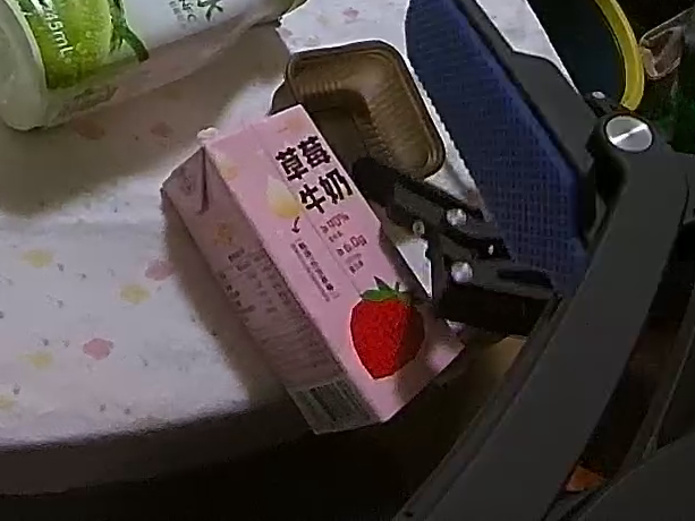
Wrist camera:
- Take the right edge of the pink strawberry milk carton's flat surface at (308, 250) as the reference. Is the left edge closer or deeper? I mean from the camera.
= closer
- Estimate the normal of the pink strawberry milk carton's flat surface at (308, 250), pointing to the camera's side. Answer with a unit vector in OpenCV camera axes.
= x=0.51, y=-0.28, z=-0.82
